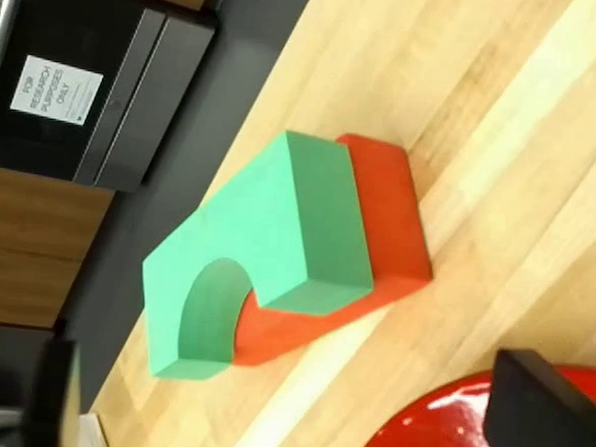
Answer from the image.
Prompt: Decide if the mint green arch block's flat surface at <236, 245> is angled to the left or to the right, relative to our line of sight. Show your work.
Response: Normal (right, down, forward): x=-0.80, y=-0.17, z=-0.57
Result: to the left

